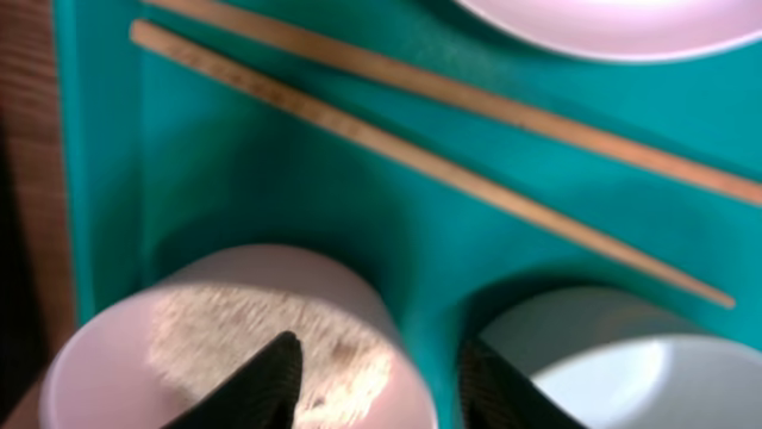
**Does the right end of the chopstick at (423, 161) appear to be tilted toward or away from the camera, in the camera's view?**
away from the camera

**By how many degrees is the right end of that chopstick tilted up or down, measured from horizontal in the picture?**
down by 24 degrees

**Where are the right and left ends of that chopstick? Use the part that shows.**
(735, 304) and (131, 29)

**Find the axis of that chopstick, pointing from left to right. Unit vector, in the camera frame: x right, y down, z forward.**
(0.91, 0.38, 0.17)

